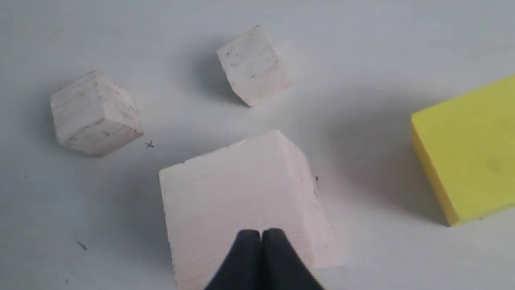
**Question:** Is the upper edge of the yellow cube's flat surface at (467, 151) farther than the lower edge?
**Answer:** yes

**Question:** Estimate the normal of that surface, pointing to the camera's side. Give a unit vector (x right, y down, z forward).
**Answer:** [-0.36, -0.27, -0.89]

